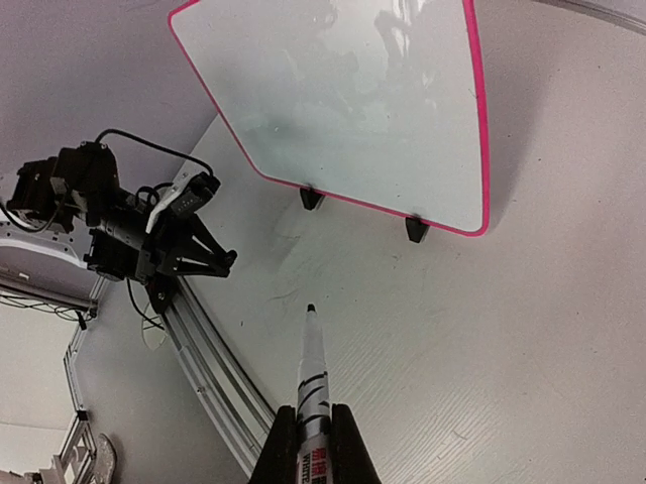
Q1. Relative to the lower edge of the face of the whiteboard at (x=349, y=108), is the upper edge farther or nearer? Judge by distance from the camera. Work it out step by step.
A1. Normal (right, down, forward): [-0.58, 0.73, -0.36]
Result: Nearer.

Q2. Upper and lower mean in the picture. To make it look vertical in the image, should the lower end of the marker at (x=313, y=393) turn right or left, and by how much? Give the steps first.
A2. Ends: lower (x=314, y=483); upper (x=313, y=303)
Result: 0 degrees.

